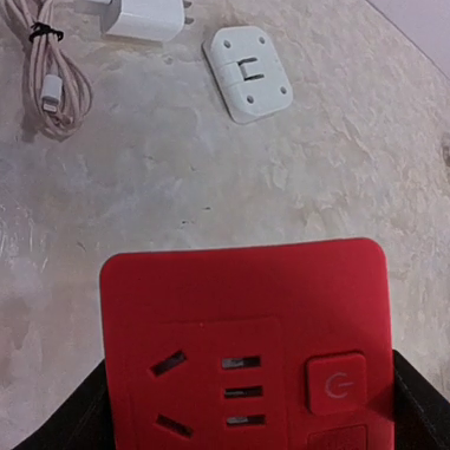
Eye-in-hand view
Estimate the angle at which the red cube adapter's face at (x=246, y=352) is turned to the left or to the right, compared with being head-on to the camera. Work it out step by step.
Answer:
Normal (right, down, forward): [0.01, -0.08, -1.00]
Result: 4° to the right
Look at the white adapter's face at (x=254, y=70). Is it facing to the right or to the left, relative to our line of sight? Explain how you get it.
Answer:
Normal (right, down, forward): [0.60, -0.12, -0.79]
Result: to the right
